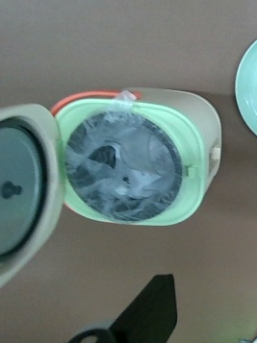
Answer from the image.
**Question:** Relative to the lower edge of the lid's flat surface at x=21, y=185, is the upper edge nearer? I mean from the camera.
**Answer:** Yep.

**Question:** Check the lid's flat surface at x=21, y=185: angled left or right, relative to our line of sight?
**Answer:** Right.

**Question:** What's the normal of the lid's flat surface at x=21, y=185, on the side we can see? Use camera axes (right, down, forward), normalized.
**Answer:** x=0.92, y=0.09, z=-0.39

